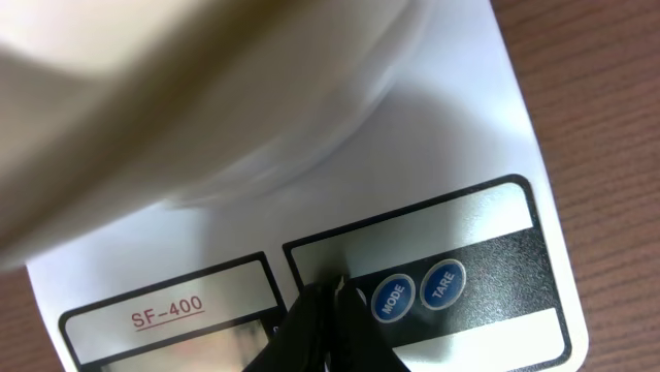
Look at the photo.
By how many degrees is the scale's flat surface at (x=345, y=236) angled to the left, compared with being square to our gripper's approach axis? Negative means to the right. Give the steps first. Normal (right, down, forward): [-0.07, 0.10, -0.99]
Fingers: [0.01, -0.44, 0.90]
Result: 4
